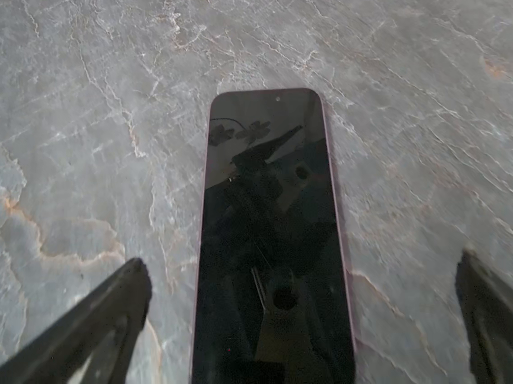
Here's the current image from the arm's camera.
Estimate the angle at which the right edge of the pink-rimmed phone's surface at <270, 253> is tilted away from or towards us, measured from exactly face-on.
Towards by 3°.
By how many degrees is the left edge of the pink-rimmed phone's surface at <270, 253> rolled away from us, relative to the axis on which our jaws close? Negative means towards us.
-1
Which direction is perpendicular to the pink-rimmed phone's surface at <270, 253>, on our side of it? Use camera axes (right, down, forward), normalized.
(-0.09, -0.28, -0.95)
